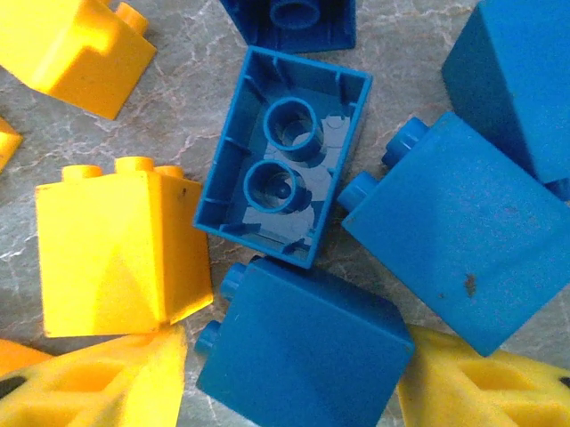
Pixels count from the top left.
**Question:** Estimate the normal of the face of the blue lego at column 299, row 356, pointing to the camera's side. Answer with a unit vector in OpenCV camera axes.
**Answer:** x=-0.21, y=0.00, z=-0.98

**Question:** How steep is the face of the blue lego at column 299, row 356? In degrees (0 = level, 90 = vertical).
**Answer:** 1°

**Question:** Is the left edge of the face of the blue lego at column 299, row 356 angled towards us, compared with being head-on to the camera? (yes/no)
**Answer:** no

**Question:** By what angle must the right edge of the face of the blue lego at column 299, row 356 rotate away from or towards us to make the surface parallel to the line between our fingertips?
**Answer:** turn it away from us by 12°

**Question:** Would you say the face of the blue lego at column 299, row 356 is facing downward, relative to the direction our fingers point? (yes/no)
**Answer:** no

